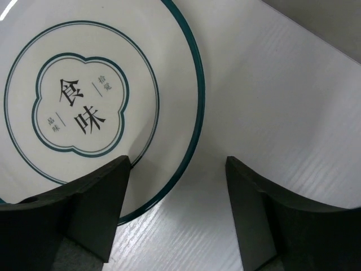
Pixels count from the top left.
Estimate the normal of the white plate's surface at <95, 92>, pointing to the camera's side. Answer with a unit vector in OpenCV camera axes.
[-0.13, 0.05, -0.99]
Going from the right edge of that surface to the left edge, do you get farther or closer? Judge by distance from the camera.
farther
